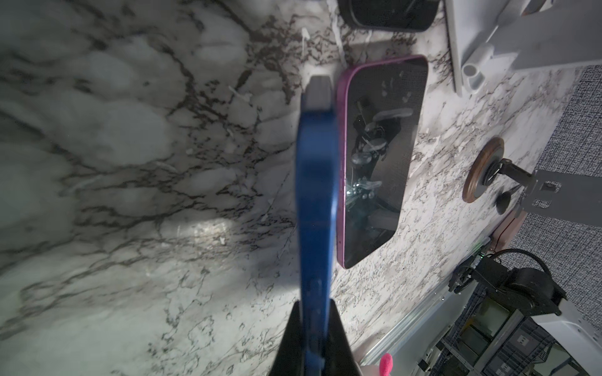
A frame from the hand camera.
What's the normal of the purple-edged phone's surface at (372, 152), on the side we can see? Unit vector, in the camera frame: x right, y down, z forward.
(0.53, 0.41, -0.74)
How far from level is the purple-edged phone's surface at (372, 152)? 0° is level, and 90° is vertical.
2°
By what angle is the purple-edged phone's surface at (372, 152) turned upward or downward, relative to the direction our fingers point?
4° down
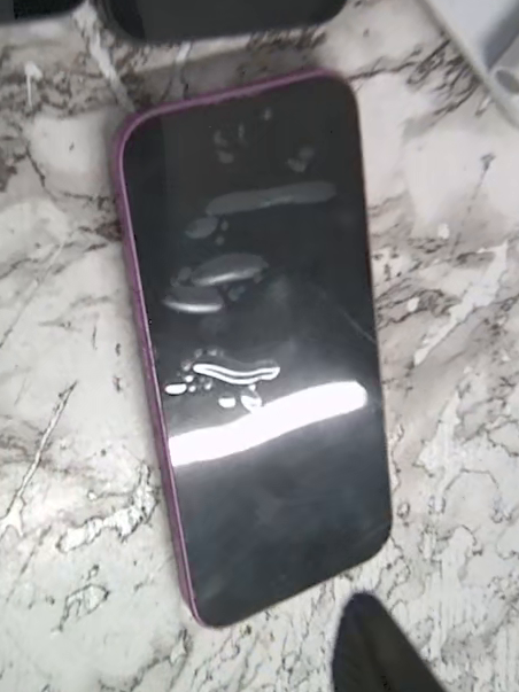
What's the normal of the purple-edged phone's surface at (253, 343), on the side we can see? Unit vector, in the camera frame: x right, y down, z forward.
(0.48, 0.34, -0.81)
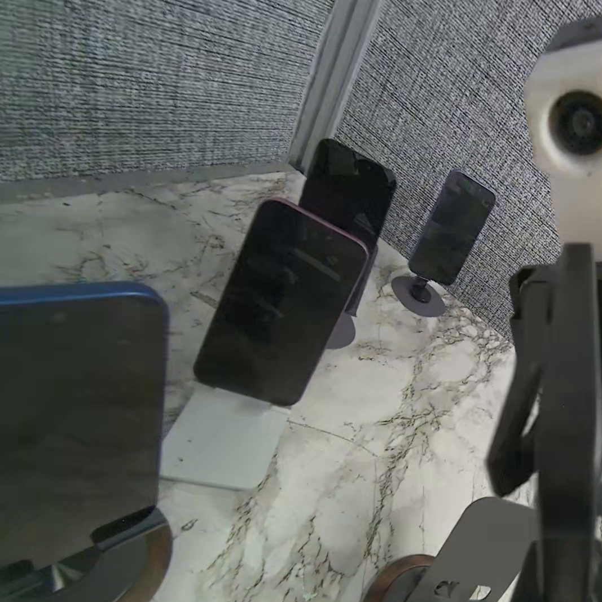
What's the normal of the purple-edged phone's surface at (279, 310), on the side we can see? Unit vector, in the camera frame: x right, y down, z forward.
(-0.19, 0.36, -0.91)
